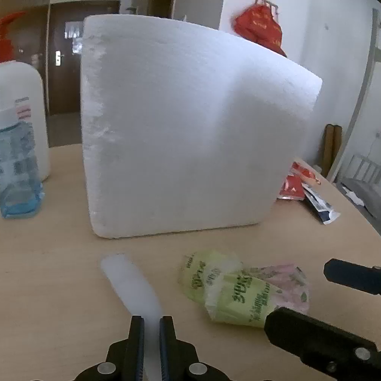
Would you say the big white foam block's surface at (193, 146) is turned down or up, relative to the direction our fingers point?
down
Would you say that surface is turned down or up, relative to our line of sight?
down
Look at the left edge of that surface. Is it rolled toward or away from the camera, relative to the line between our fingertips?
toward
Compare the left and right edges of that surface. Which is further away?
right
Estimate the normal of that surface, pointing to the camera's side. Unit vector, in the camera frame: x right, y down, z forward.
[0.37, 0.56, -0.74]
